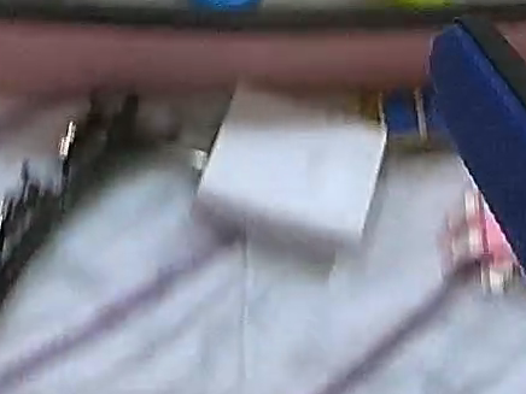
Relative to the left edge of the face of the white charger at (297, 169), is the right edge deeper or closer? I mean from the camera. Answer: deeper
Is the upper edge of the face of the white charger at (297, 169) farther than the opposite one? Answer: yes
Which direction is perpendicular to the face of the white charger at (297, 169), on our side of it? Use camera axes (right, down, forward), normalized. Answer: (0.20, -0.28, -0.94)
